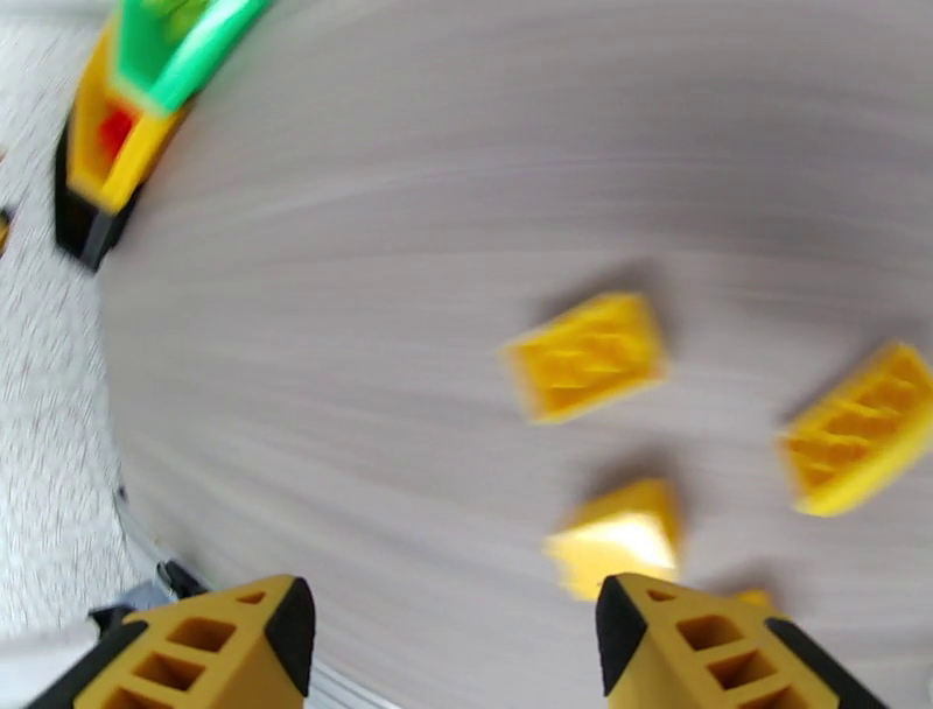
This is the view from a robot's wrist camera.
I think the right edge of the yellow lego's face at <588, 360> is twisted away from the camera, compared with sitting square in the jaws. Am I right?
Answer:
nope
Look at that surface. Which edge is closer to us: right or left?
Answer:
right
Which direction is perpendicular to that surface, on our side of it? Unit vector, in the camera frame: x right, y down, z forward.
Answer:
x=-0.46, y=0.15, z=-0.87
